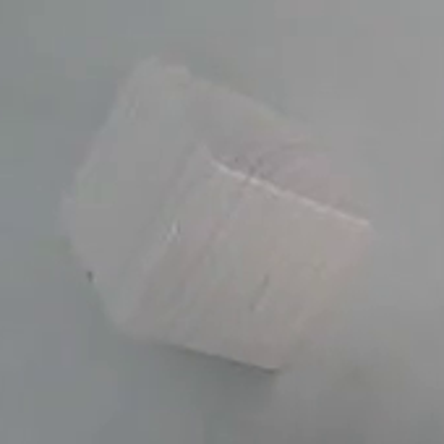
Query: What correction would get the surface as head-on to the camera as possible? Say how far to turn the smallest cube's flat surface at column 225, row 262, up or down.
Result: Turn it 34° up
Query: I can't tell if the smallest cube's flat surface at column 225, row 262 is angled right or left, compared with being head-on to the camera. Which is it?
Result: Right
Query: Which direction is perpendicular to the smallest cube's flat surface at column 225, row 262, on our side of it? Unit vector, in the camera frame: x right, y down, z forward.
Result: x=0.29, y=0.51, z=-0.81
